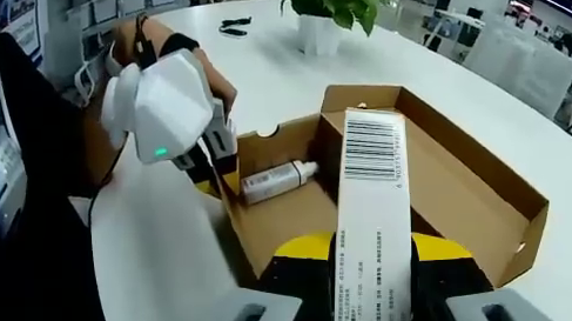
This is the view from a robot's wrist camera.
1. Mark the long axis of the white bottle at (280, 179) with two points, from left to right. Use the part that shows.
(243, 193) and (317, 165)
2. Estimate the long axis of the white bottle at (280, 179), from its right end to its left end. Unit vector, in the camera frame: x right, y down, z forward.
(-0.90, 0.32, -0.30)
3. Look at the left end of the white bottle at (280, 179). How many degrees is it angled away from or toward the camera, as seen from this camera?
15 degrees toward.
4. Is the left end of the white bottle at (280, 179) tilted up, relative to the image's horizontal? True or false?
False.
